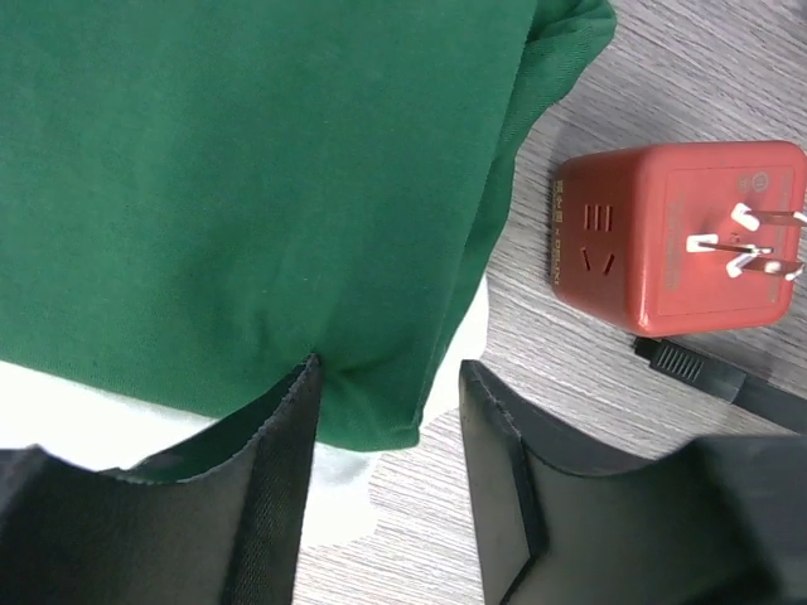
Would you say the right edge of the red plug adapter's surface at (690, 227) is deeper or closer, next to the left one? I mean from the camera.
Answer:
deeper
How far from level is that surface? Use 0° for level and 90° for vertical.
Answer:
1°
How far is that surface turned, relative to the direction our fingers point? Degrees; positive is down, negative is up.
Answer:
-38
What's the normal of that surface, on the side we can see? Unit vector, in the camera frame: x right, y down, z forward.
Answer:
x=0.12, y=0.21, z=-0.97
